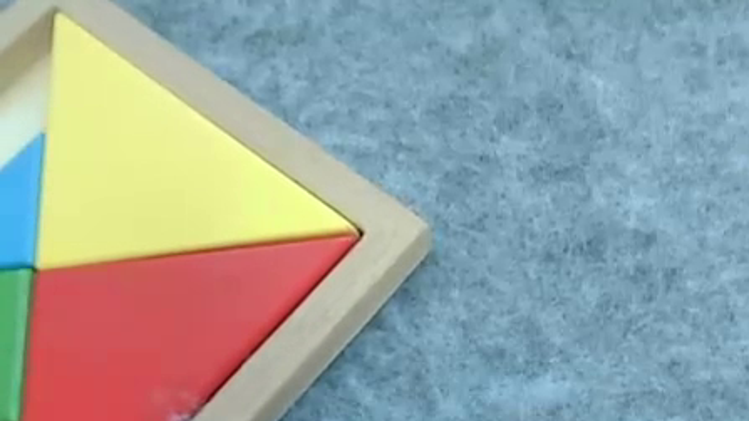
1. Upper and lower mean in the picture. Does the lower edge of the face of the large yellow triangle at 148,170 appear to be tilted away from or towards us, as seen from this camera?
Towards
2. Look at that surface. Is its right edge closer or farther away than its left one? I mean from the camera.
Closer
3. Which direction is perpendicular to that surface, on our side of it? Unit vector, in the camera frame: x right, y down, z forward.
[-0.22, -0.52, -0.82]
